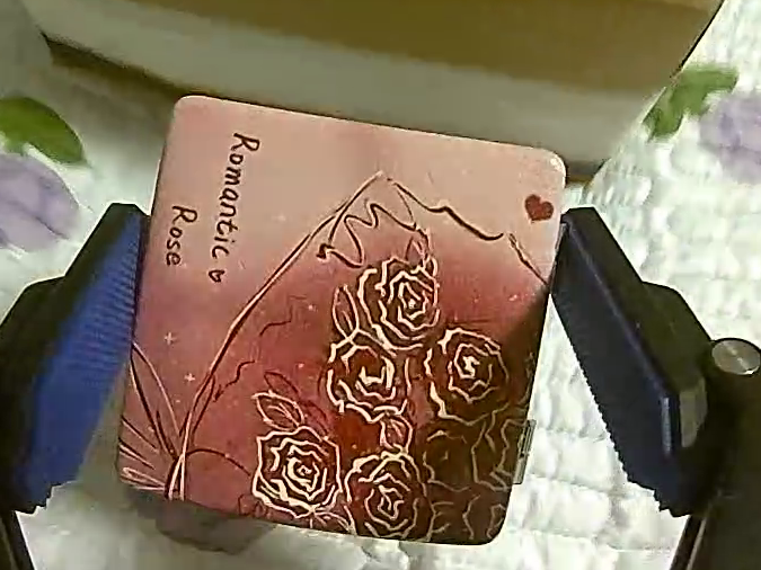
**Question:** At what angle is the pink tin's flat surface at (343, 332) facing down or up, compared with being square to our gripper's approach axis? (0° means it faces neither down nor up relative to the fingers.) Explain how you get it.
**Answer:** Normal (right, down, forward): [0.05, 0.01, -1.00]
Fingers: [-0.04, -0.58, 0.81]
Result: Up by 35 degrees.

